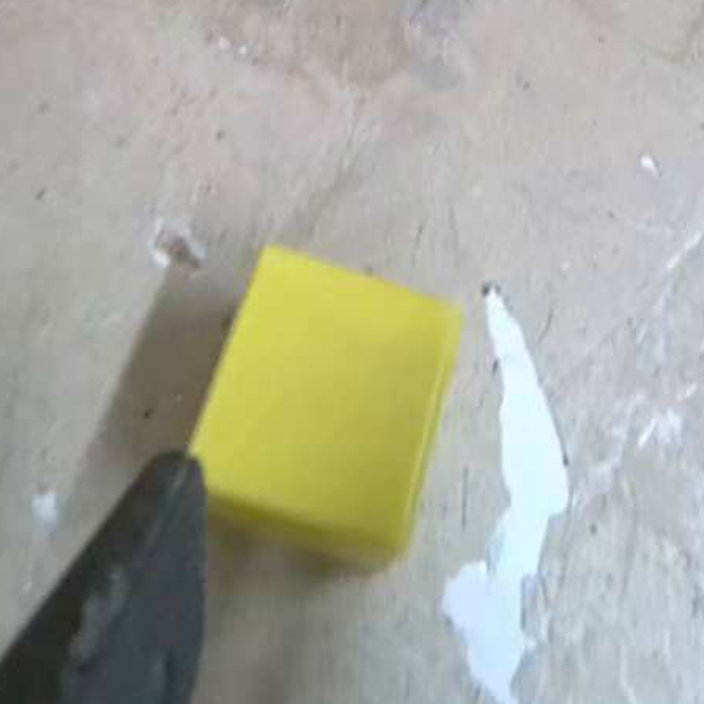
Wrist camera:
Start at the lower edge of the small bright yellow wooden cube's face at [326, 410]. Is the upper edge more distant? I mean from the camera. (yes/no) Yes.
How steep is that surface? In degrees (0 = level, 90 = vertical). 0°.
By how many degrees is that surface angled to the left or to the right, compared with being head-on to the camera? Right by 1°.
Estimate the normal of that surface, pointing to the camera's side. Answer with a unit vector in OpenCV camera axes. x=0.04, y=-0.23, z=-0.97
